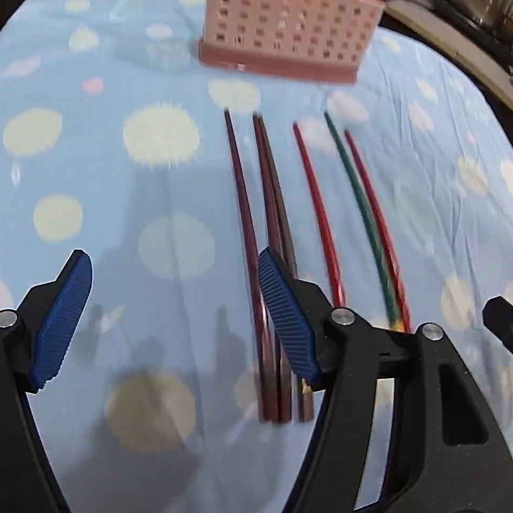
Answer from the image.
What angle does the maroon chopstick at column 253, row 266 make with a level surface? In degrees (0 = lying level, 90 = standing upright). 1°
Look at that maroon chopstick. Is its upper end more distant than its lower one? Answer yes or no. Yes
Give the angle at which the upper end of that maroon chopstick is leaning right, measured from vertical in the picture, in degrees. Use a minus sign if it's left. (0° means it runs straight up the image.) -8
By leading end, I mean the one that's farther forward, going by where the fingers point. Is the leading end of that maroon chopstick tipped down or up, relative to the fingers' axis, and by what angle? 35° up
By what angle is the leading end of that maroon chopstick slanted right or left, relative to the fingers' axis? 1° left
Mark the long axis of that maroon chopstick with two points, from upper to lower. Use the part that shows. column 225, row 110 and column 269, row 422
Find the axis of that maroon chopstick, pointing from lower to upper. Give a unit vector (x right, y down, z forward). (-0.15, -0.91, 0.38)
